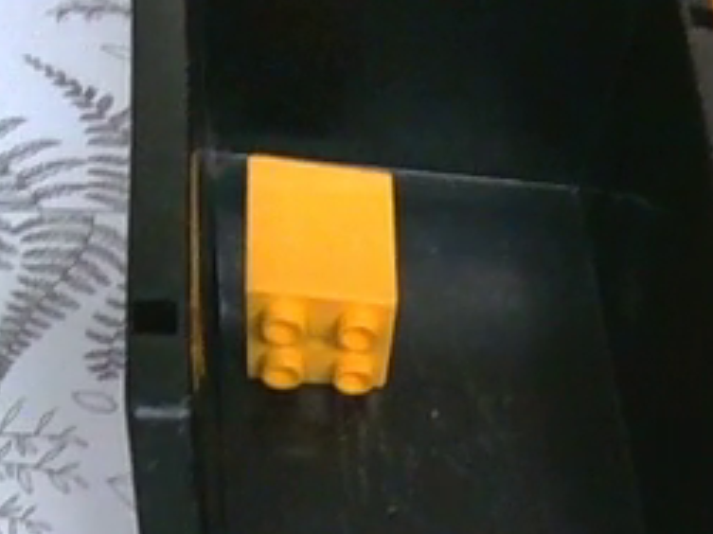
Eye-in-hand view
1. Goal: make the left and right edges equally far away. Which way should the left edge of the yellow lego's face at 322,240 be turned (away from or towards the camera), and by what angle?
Turn it away from the camera by 6°
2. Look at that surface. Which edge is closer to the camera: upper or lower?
Lower
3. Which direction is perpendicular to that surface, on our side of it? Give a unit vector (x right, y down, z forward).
[0.10, -0.66, -0.74]
